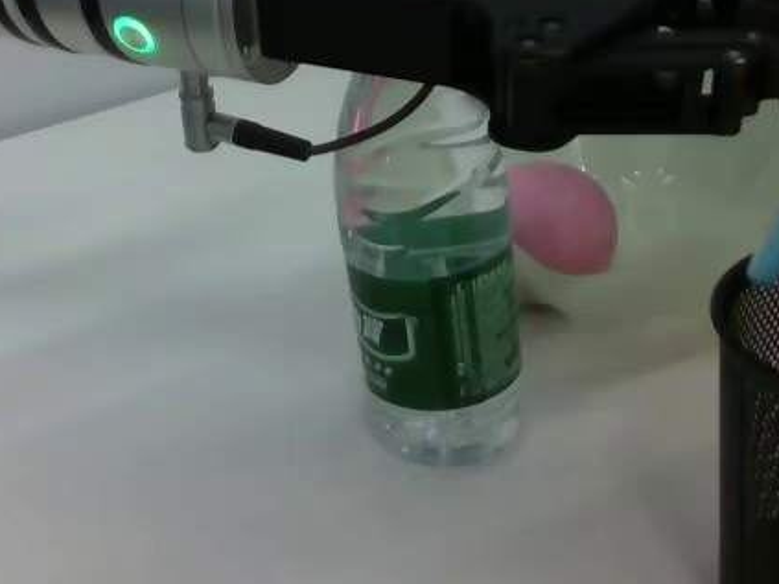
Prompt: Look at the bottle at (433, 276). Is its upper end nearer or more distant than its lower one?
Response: nearer

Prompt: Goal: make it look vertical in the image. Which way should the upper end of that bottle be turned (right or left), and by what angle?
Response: turn it 5° right

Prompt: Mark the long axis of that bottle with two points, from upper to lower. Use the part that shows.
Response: (416, 91) and (451, 465)

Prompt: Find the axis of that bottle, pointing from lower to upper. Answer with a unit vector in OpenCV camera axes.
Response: [-0.09, -0.90, -0.43]

